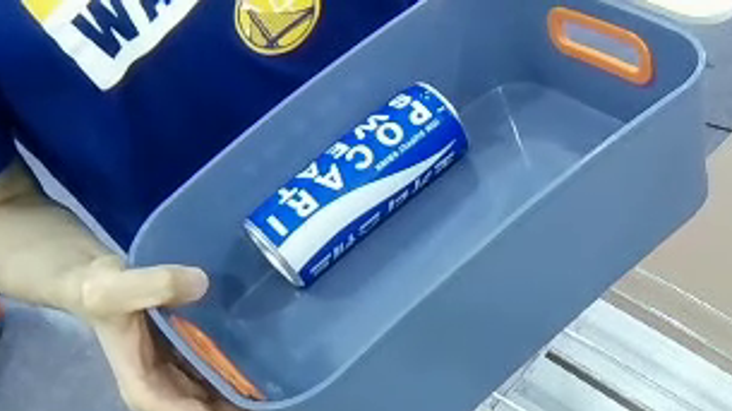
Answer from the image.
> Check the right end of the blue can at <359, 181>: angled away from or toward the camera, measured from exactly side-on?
Away from the camera
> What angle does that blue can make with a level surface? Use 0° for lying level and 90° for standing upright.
2 degrees
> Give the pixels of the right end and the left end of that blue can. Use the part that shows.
<450, 104> and <271, 261>
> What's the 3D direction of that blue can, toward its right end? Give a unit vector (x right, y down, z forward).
[0.73, -0.66, 0.18]
